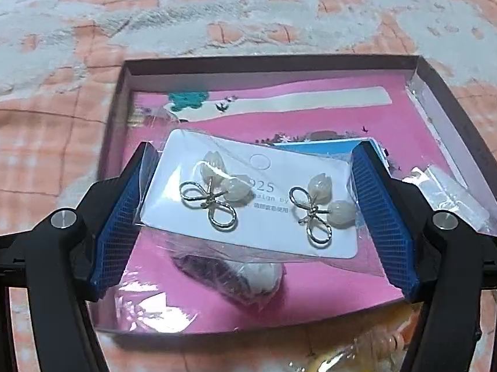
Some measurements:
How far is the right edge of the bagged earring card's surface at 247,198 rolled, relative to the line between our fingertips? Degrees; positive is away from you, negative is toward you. 8
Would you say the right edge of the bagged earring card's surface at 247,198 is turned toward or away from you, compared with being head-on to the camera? away from me
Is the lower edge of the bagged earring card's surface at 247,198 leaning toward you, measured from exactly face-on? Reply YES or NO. YES
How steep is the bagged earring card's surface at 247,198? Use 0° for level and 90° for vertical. 7 deg
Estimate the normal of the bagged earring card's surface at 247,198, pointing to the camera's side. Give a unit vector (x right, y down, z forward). (0.14, -0.43, -0.89)
